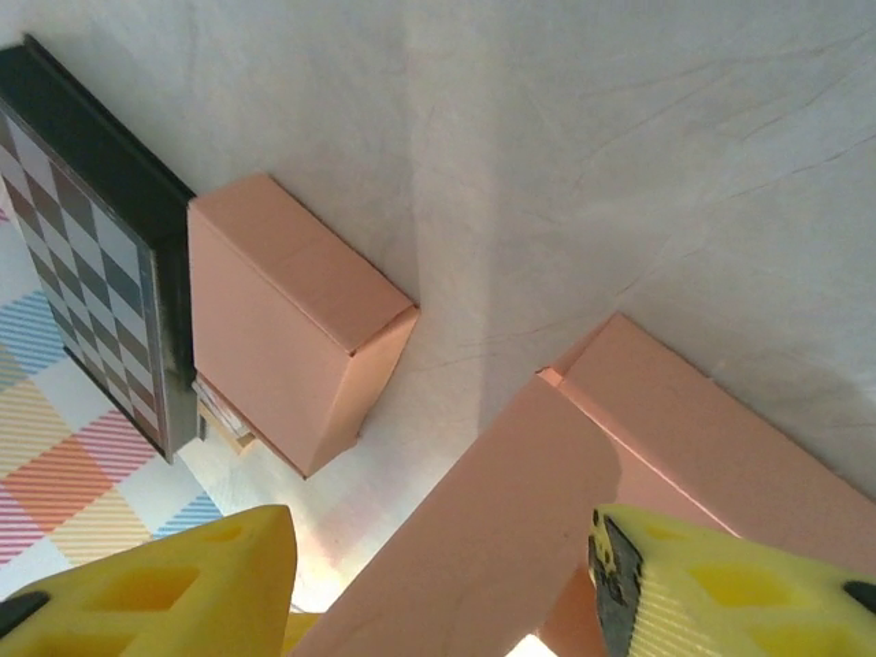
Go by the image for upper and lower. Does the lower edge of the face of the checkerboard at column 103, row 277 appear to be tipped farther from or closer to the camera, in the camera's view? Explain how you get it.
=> Normal (right, down, forward): [-0.58, 0.52, -0.63]
Result: farther
